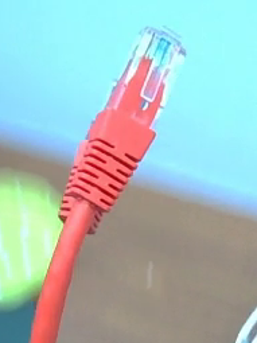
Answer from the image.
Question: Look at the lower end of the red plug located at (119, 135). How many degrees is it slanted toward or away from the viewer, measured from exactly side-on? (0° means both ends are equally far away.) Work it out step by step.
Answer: Ends: lower (72, 225); upper (173, 34)
Axis, upper to lower (right, down, forward): (-0.47, 0.87, -0.15)
Result: 12 degrees toward

